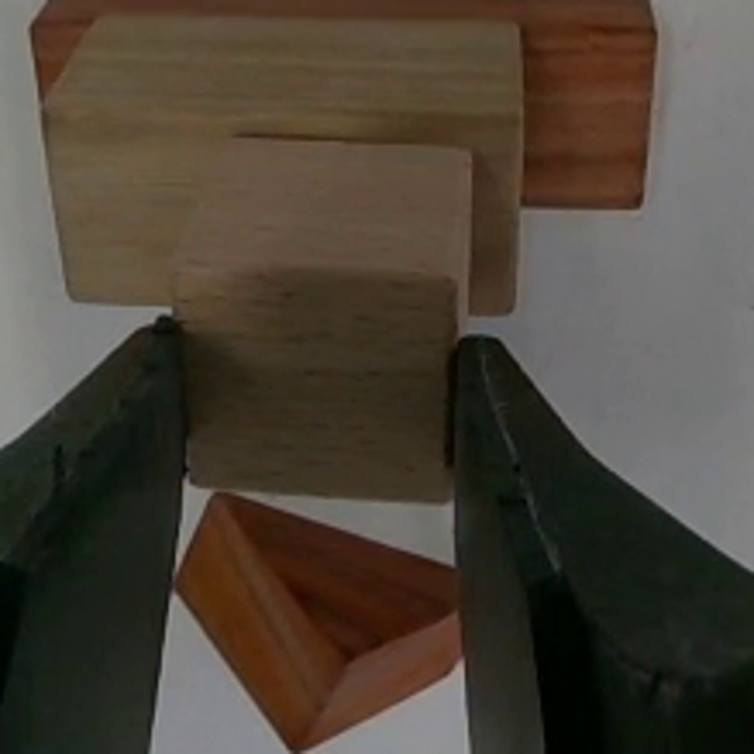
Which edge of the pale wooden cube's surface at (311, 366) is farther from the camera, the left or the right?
The left edge.

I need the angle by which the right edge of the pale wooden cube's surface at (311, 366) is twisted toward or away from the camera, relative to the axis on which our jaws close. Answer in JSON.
{"direction": "toward", "degrees": 4}

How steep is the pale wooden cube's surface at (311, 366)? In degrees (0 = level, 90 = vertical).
3 degrees.

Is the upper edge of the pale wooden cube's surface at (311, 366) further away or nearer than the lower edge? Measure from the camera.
Nearer.

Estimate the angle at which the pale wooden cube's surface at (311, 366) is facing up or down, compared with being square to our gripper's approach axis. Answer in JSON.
{"direction": "up", "degrees": 22}

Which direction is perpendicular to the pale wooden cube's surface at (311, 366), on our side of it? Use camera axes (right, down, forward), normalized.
(-0.08, 0.59, -0.81)

